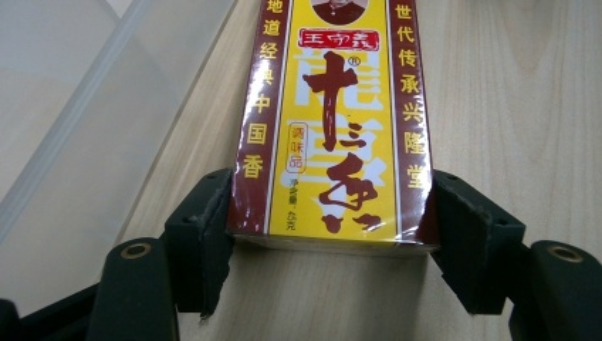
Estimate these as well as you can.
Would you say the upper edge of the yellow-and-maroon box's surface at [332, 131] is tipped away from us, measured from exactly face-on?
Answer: Yes.
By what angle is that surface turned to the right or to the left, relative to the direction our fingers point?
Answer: Left by 2 deg.
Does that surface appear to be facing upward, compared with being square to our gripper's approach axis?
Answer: Yes.
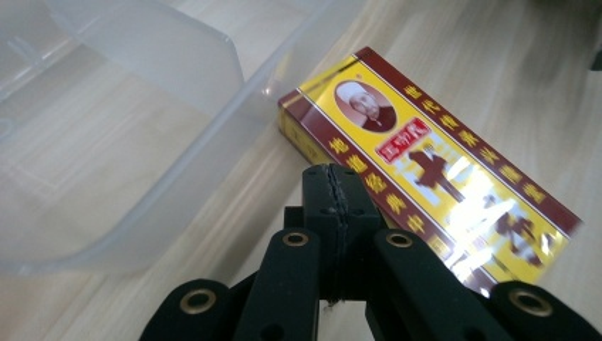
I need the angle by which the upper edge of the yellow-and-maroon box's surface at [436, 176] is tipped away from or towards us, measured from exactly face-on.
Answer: Away by 26 deg.
